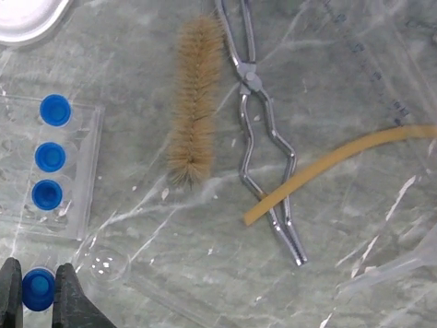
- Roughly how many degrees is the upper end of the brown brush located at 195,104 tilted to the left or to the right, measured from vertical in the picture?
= 7 degrees right
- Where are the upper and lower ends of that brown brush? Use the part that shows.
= 206,15 and 185,184
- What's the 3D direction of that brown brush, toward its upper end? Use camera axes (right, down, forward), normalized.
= x=0.11, y=-0.99, z=0.00
